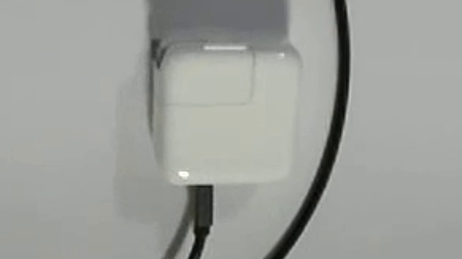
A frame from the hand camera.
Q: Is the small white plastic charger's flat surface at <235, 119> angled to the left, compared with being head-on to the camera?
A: No.
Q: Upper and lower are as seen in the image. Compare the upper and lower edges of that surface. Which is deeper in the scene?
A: The lower edge.
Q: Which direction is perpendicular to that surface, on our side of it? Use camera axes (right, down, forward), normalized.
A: x=0.19, y=0.35, z=-0.92
